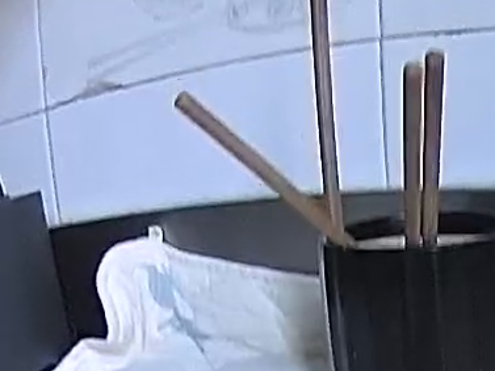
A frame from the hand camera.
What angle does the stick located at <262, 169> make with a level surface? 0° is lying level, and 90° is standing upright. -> 46 degrees.
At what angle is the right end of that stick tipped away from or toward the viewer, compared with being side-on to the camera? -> 25 degrees away.
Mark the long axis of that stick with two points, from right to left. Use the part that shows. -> <348, 245> and <176, 95>
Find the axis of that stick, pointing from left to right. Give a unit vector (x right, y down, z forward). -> [0.69, 0.60, 0.41]
